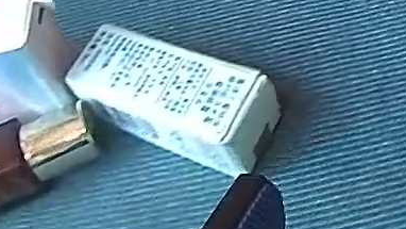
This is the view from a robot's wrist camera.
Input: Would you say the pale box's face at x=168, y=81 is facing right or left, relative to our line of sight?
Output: Left.
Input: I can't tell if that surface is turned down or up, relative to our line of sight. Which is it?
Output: Up.
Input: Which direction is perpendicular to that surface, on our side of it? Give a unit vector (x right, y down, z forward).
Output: [-0.31, -0.53, -0.79]
